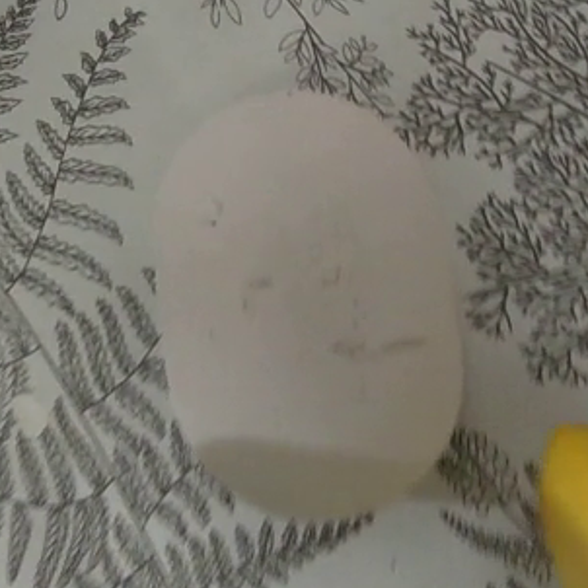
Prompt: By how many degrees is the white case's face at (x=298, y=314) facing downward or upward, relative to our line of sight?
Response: 6° up

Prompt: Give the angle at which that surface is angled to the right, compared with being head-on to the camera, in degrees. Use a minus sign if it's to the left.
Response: 0

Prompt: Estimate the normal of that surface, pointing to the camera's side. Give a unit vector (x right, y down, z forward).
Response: x=-0.01, y=-0.12, z=-0.99

